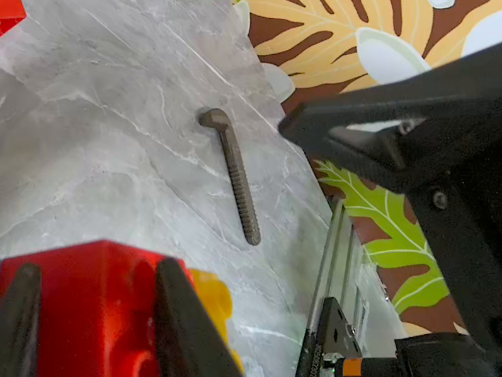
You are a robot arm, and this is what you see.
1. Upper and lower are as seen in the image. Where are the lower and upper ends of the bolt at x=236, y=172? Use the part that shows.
x=255, y=245 and x=219, y=106
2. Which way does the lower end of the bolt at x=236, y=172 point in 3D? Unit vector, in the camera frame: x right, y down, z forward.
x=0.22, y=0.98, z=-0.01
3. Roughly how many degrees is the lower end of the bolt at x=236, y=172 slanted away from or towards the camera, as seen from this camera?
Towards by 3 degrees
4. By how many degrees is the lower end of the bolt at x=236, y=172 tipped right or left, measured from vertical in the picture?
Right by 14 degrees
